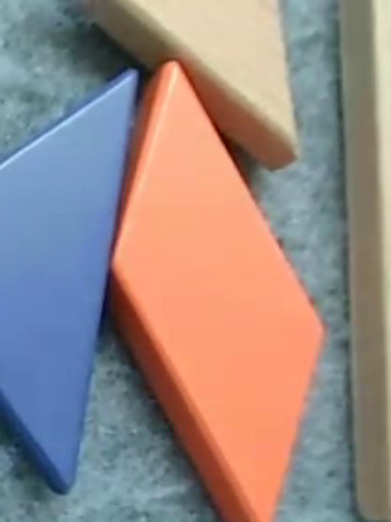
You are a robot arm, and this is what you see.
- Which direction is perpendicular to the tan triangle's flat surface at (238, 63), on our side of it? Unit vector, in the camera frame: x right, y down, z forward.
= x=0.49, y=-0.21, z=-0.85
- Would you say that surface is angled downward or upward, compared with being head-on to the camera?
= Up.
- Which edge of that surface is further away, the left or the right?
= Right.
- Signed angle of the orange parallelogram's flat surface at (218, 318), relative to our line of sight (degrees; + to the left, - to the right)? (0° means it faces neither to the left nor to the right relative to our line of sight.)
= -30
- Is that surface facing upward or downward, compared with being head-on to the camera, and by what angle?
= Up by 10°.
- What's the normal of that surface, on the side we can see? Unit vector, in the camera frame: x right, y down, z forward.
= x=0.47, y=-0.22, z=-0.85
